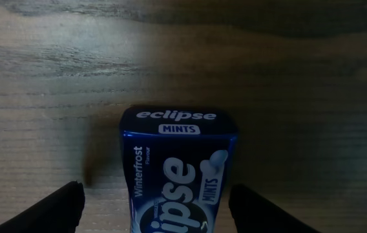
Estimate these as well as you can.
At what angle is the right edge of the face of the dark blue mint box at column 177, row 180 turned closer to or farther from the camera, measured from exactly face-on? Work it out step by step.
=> Normal (right, down, forward): (0.10, 0.40, -0.91)
Result: Farther from the camera by 5 degrees
